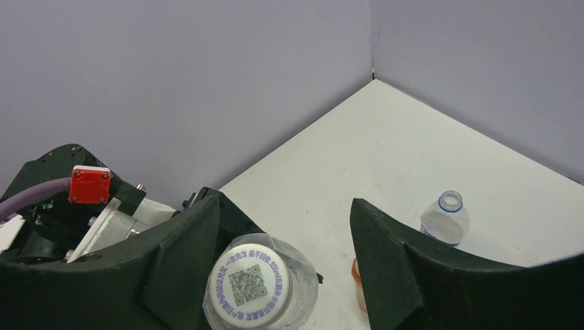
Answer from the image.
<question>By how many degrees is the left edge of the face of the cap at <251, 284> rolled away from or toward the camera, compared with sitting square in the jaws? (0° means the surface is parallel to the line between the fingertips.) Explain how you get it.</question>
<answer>Normal (right, down, forward): x=-0.05, y=-0.48, z=-0.88
Line between the fingertips: x=1.00, y=0.00, z=0.01
Result: away by 4 degrees</answer>
